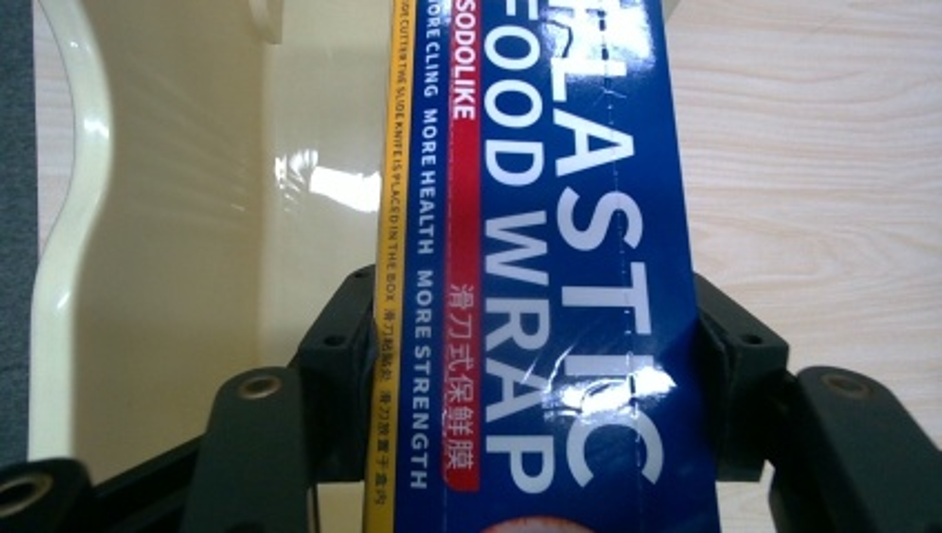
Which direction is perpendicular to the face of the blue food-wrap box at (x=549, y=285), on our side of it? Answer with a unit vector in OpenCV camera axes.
x=0.04, y=-0.27, z=-0.96
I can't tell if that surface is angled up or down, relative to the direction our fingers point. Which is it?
up
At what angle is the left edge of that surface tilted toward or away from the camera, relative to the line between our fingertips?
2 degrees toward
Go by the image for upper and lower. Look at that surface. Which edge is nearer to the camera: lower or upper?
lower
